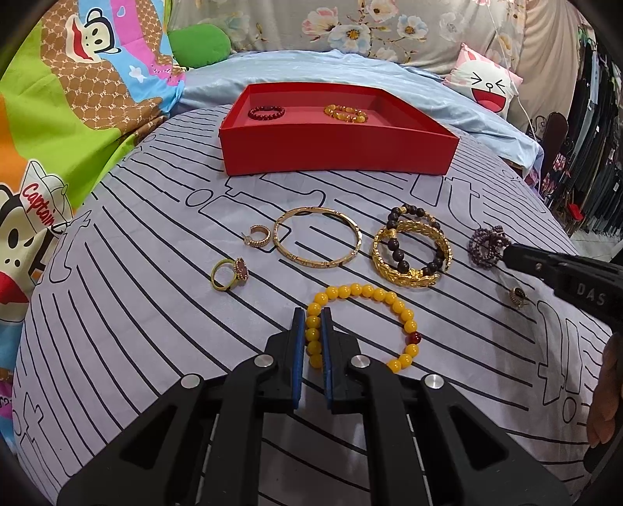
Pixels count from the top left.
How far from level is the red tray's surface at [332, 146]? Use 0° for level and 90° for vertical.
88°
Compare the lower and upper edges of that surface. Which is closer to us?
upper
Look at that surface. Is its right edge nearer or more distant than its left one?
more distant
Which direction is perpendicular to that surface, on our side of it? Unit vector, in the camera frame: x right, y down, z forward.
[0.13, 0.79, -0.60]
